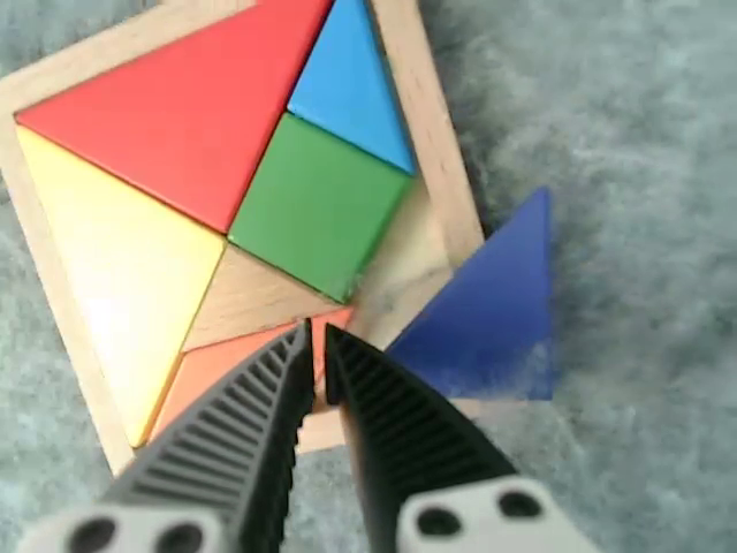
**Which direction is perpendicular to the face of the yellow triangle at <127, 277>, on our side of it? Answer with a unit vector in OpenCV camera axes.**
x=-0.21, y=0.16, z=-0.97

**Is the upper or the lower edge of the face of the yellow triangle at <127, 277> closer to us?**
the upper edge

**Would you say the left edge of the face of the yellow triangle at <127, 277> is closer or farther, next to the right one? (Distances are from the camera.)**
farther

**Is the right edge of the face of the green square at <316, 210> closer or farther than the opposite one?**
closer

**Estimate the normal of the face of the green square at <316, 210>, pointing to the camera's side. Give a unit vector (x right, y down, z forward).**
x=-0.19, y=0.13, z=-0.97

